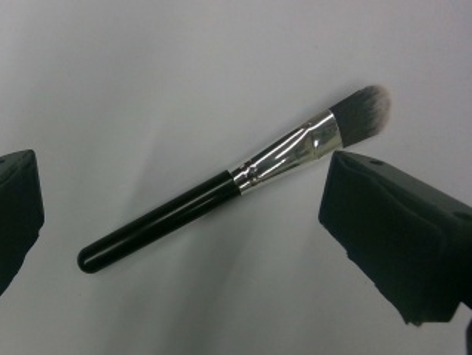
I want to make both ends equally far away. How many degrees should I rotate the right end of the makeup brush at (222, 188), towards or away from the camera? turn it 5° towards the camera
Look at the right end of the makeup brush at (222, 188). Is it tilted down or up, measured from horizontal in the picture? up
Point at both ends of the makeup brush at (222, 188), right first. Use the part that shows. (391, 98) and (79, 265)
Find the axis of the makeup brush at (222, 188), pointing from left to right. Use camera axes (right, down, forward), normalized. [0.87, -0.48, 0.11]
